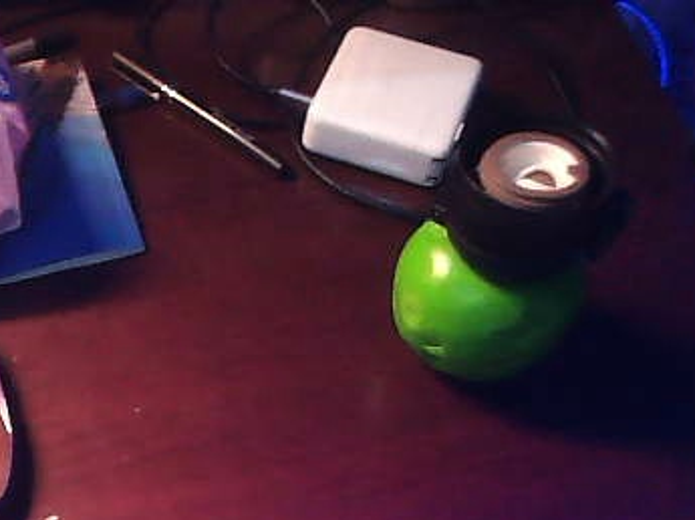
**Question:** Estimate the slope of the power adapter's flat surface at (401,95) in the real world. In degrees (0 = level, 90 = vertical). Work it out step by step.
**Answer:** Normal (right, down, forward): x=0.16, y=-0.64, z=-0.75
Up: x=0.15, y=-0.66, z=-0.74
Result: 1°

